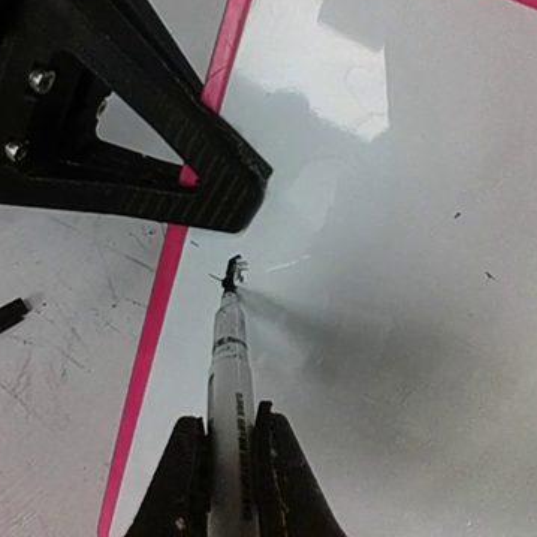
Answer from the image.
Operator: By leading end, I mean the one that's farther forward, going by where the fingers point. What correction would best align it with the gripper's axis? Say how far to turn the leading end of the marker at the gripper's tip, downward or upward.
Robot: Turn it 9° up.
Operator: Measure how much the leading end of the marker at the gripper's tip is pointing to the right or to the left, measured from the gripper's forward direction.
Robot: 0°.
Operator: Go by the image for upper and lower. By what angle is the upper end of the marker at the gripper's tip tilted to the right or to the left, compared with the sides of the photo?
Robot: 1° left.
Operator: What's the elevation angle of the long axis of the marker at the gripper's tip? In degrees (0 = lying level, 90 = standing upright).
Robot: 30°.
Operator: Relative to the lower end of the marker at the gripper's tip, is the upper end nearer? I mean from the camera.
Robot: No.
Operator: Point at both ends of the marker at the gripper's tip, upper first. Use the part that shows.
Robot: <229, 256> and <232, 536>
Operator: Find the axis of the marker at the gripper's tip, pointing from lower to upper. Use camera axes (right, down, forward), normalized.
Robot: (-0.07, -0.46, 0.88)
